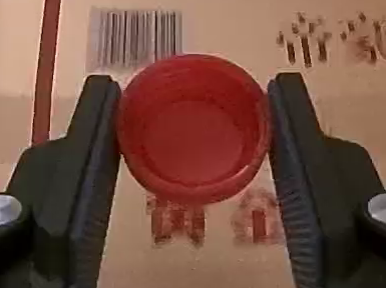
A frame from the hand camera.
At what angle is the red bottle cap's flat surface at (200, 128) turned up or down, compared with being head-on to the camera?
Up by 2°.
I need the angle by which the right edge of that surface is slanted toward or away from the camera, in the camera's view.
Away by 2°.
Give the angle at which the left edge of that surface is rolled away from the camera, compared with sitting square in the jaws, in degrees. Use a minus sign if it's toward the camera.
-1
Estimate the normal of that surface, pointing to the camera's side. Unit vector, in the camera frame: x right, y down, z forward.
[0.03, -0.01, -1.00]
